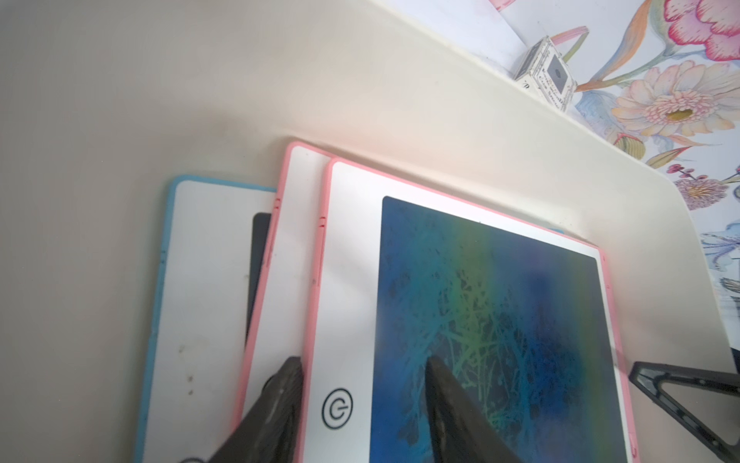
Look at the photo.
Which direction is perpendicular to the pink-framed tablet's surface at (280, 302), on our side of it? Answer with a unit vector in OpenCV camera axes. [0.40, -0.23, -0.89]
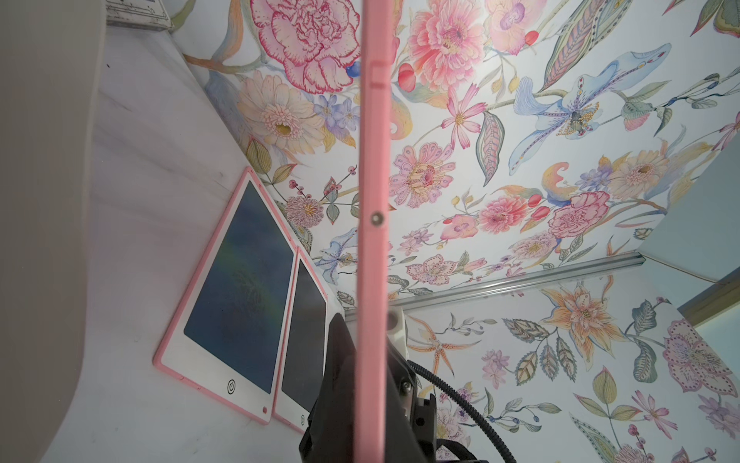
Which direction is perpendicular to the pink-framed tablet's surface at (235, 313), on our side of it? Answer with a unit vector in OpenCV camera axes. [0.97, -0.21, -0.09]
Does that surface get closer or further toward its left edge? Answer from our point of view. Closer
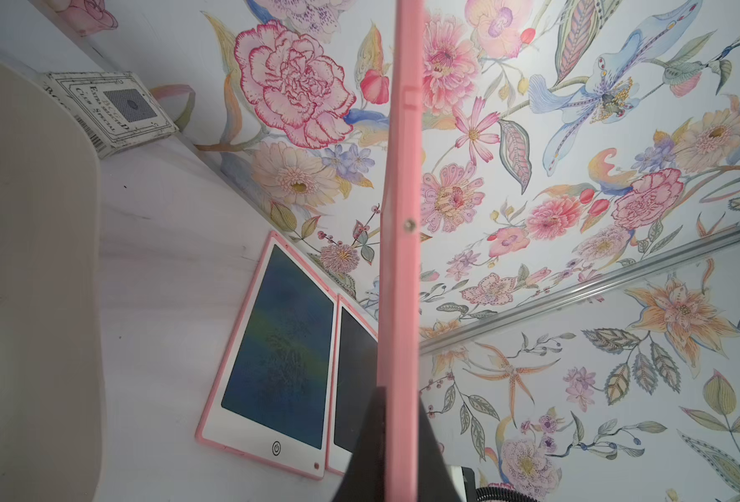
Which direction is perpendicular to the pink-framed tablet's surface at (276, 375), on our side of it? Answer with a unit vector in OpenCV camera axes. [0.87, -0.38, -0.31]
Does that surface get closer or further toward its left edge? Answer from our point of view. Closer
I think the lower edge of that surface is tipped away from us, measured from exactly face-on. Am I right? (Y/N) N
